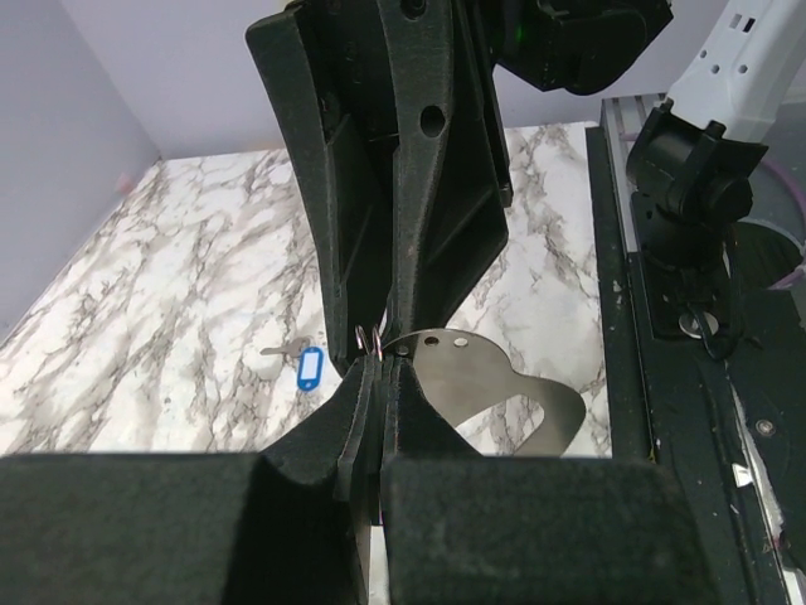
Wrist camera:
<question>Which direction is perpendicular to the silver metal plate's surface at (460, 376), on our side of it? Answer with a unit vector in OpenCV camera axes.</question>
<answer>[-0.14, 0.57, -0.81]</answer>
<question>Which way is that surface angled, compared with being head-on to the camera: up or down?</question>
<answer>Down</answer>
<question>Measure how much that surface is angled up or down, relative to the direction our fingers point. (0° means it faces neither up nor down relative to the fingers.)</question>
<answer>Up by 15 degrees</answer>
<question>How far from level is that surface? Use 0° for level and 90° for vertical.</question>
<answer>76 degrees</answer>
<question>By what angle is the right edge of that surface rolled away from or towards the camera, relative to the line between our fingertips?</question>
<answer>Towards the camera by 8 degrees</answer>
